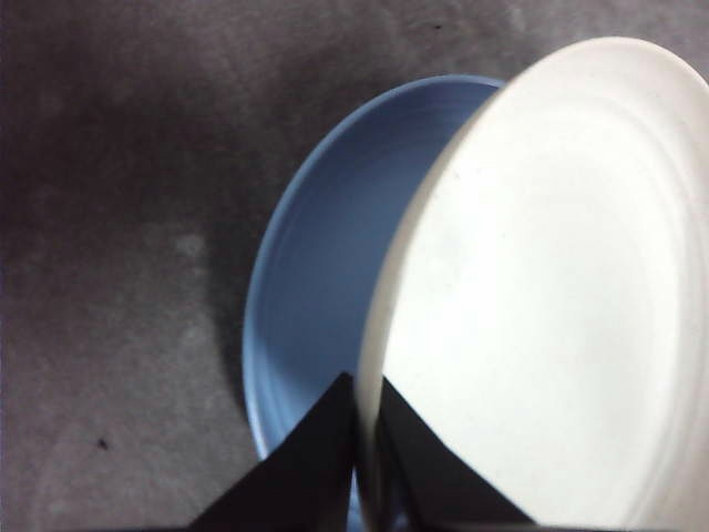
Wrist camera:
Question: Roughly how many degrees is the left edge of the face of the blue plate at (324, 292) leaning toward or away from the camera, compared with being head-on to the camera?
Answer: 32° toward

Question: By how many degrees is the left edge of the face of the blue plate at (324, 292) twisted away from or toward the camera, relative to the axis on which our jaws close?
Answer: 37° toward

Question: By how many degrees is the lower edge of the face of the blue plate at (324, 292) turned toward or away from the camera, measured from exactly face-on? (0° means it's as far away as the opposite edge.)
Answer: 5° away

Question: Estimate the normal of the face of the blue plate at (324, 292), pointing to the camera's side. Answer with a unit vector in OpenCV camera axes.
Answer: (0.58, 0.03, -0.81)

